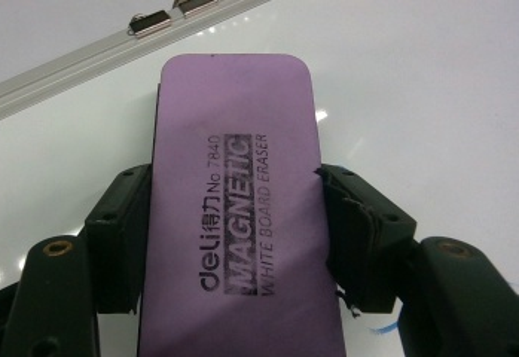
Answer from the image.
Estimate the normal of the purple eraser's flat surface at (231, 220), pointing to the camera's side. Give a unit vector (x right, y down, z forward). (0.14, -0.36, -0.92)
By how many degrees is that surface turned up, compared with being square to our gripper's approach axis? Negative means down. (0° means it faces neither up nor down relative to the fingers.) 39
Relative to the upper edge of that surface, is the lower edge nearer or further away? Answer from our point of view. nearer
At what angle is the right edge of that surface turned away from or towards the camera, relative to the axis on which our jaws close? towards by 1 degree
